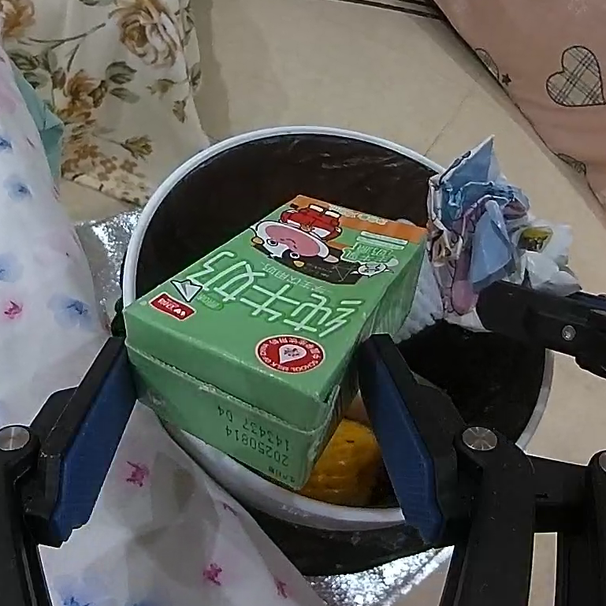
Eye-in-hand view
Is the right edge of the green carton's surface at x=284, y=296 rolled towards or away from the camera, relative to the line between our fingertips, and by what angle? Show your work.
Normal (right, down, forward): x=0.12, y=-0.77, z=-0.63
Line between the fingertips: x=0.99, y=-0.01, z=0.13
Result: away by 2 degrees
